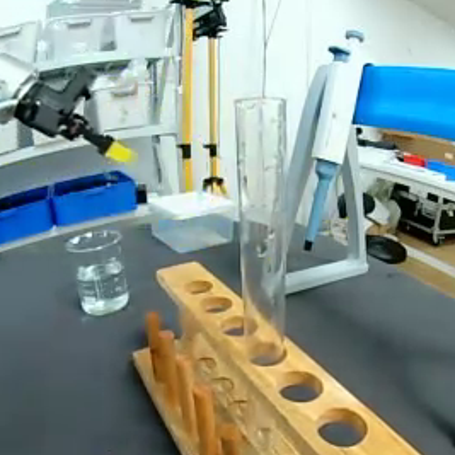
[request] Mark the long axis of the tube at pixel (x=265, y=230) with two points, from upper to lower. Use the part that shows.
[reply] (x=262, y=97) and (x=267, y=365)
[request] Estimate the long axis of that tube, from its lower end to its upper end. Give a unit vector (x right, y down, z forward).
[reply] (-0.07, -0.94, -0.33)
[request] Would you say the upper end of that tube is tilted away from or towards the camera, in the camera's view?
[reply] Towards.
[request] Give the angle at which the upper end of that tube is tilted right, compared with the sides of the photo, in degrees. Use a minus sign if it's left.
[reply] -1
